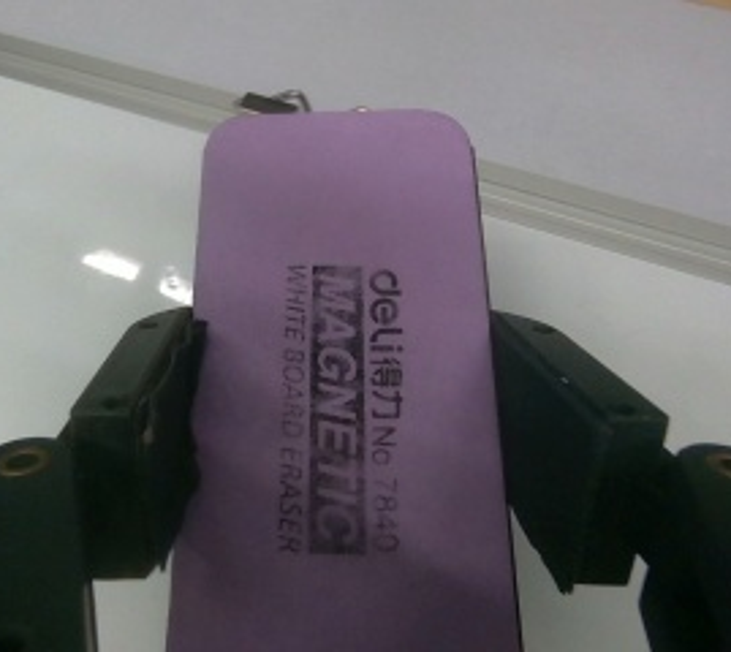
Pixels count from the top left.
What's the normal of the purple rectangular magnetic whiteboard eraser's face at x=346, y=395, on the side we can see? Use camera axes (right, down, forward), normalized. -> x=0.07, y=-0.31, z=-0.95
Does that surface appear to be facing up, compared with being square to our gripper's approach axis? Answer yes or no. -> yes
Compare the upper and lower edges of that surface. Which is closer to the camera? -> lower
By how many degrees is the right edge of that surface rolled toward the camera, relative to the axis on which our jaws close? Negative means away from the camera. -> 4
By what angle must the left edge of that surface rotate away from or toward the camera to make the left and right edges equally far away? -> turn it away from the camera by 2 degrees
